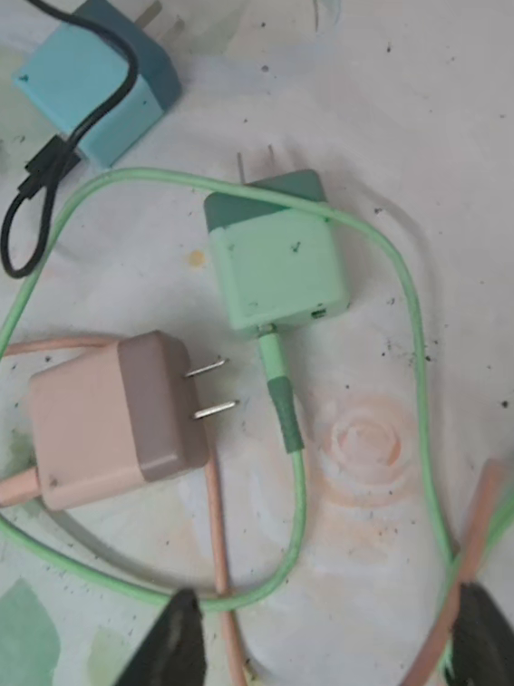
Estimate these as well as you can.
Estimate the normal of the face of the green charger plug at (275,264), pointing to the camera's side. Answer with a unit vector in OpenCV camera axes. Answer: x=-0.13, y=-0.15, z=-0.98
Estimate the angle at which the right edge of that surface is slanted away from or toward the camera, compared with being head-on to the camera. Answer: 6 deg toward the camera
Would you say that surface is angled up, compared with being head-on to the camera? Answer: Yes
